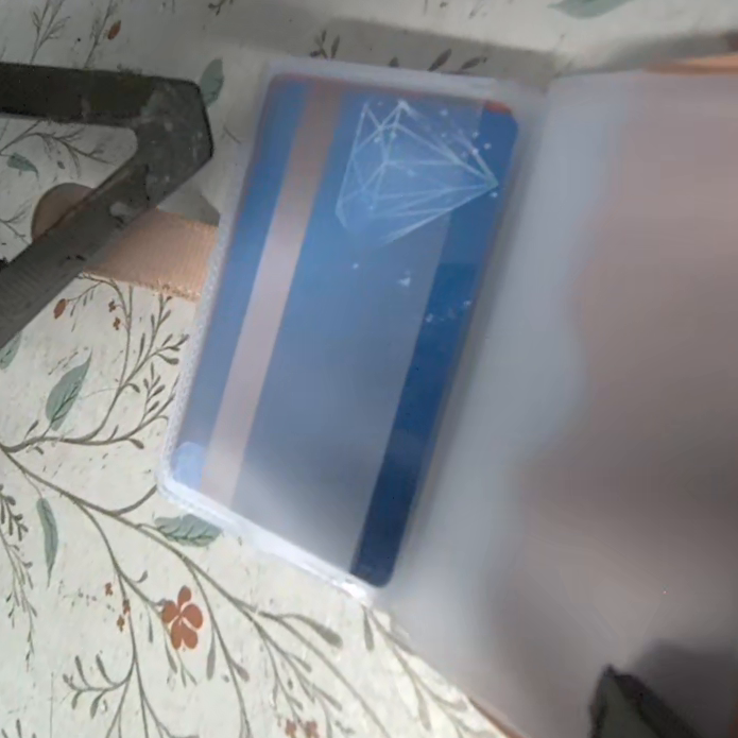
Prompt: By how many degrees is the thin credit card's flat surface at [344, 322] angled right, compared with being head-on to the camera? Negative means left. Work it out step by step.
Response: Normal (right, down, forward): x=-0.42, y=-0.07, z=-0.91
Result: -27

